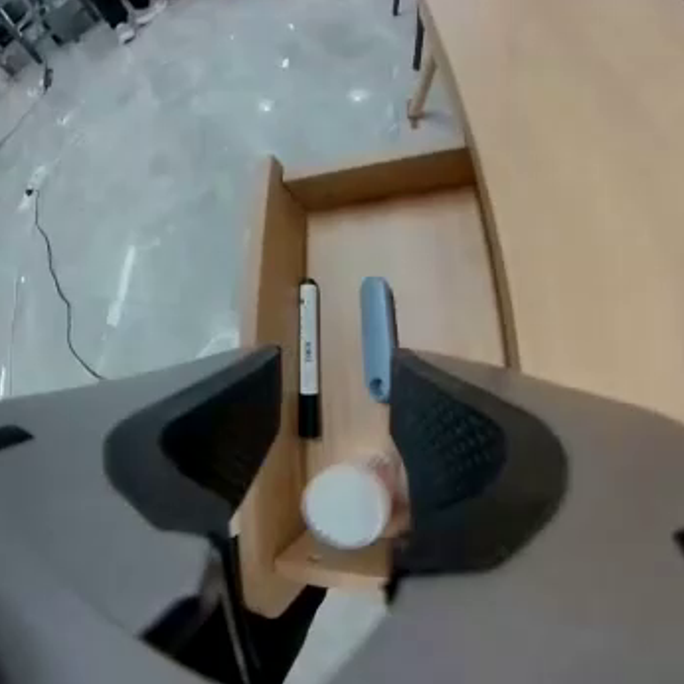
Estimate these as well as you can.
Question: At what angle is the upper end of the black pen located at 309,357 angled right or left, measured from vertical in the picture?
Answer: 0 degrees

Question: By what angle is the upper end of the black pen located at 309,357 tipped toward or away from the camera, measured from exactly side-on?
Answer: toward the camera by 3 degrees

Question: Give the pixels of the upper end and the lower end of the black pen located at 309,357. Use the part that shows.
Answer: 309,279 and 309,439

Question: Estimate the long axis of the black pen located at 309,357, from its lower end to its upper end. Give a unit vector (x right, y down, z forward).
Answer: [-0.02, -1.00, 0.00]

